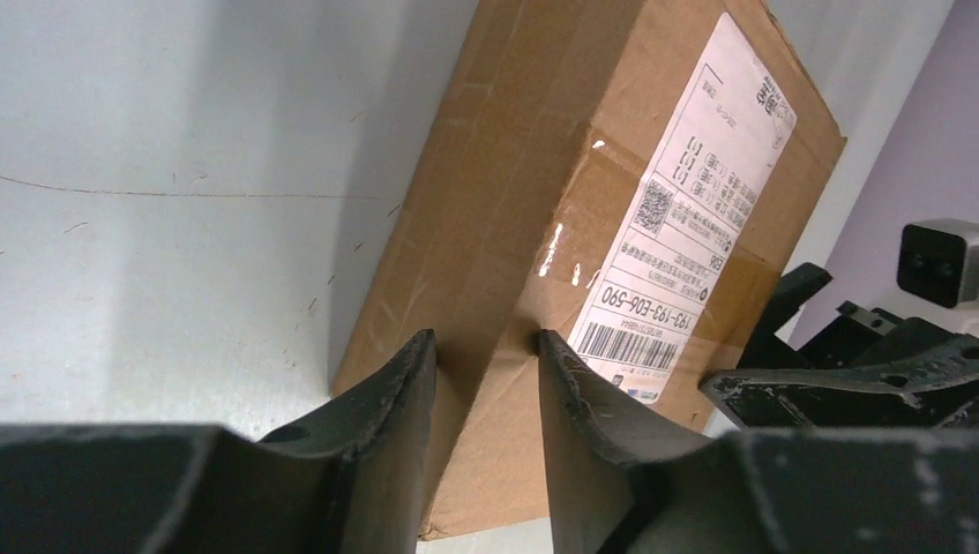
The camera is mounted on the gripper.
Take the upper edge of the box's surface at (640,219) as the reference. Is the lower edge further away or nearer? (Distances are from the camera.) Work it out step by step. Normal (right, down, forward): (0.59, 0.34, -0.73)
Result: Further away.
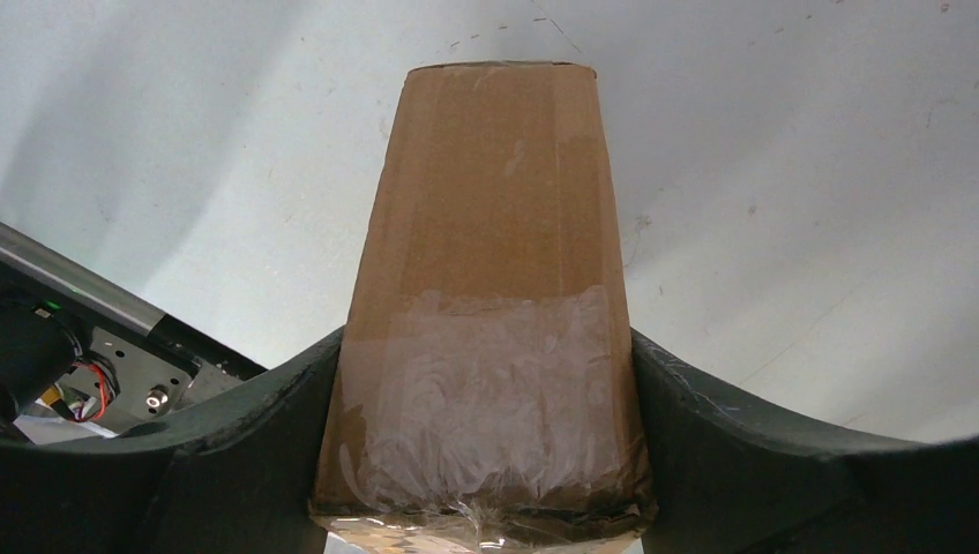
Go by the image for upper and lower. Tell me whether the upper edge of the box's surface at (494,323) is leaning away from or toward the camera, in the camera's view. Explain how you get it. Normal (right, down, forward): (-0.03, -0.53, -0.85)
Result: Away from the camera.
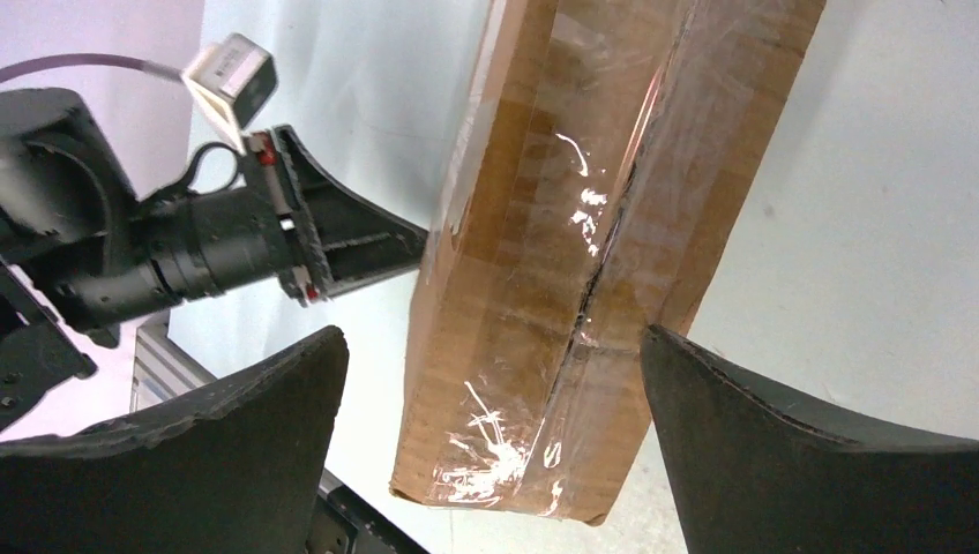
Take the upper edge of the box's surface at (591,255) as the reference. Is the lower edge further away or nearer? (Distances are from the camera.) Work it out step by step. Normal (right, down, forward): (0.03, 0.26, -0.96)
Result: Further away.
